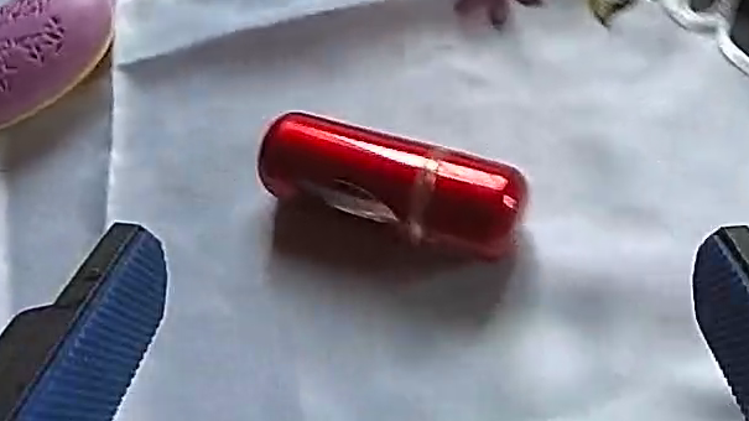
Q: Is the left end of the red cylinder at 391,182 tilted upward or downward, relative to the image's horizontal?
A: Up.
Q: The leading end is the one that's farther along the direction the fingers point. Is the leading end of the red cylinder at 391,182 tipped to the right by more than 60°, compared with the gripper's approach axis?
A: No.
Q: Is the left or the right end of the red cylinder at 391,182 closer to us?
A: Right.
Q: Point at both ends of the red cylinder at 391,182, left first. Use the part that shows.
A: 263,140 and 520,221
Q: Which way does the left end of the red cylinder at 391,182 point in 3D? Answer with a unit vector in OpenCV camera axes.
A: x=-0.90, y=-0.30, z=0.32
